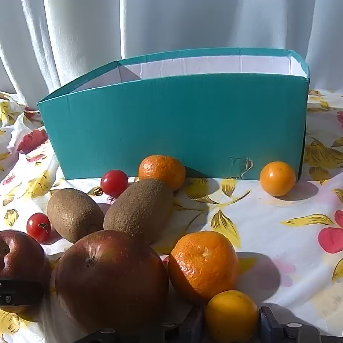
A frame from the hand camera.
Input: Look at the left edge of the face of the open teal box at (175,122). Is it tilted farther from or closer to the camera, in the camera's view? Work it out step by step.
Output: Normal (right, down, forward): [-0.29, 0.55, -0.78]
Result: farther
